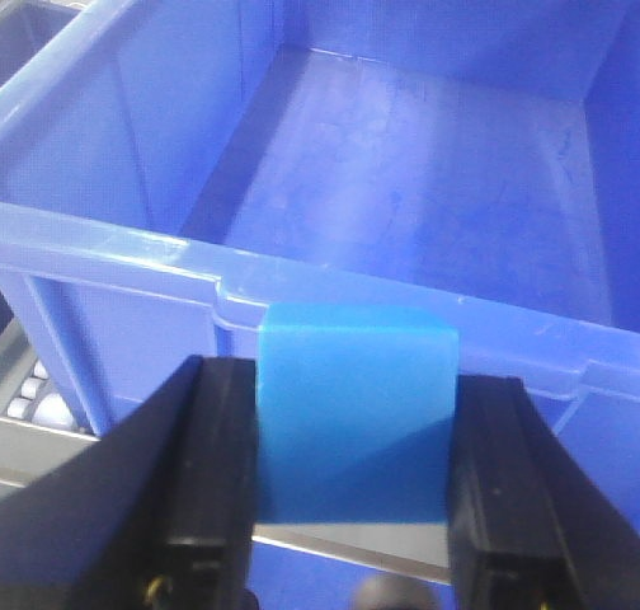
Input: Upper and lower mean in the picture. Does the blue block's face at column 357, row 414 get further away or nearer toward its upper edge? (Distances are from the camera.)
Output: nearer
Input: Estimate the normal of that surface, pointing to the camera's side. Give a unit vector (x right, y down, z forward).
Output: [-0.02, 0.33, -0.95]
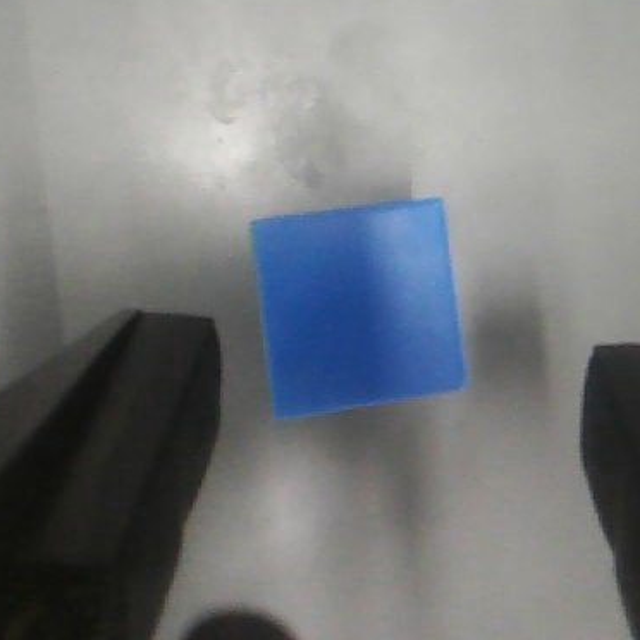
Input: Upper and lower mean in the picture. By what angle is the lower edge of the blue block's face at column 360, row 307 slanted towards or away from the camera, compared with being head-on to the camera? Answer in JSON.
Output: {"direction": "away", "degrees": 8}
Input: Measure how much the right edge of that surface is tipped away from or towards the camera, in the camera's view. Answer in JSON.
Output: {"direction": "away", "degrees": 8}
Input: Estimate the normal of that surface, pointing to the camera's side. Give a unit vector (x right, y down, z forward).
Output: [0.09, 0.15, -0.98]
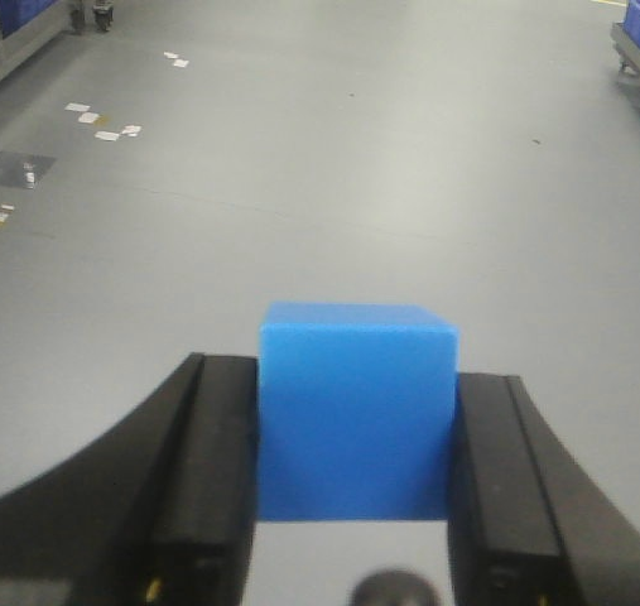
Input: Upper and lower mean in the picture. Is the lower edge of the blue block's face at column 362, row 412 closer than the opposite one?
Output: no
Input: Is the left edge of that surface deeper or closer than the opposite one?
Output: closer
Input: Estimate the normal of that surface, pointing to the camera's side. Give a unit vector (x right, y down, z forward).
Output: [0.18, 0.38, -0.91]
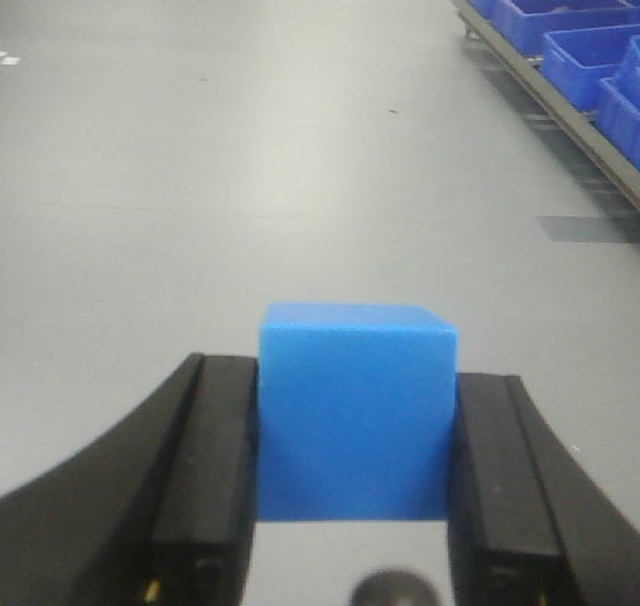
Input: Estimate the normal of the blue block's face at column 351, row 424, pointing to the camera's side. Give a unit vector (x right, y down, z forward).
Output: [0.08, 0.37, -0.93]
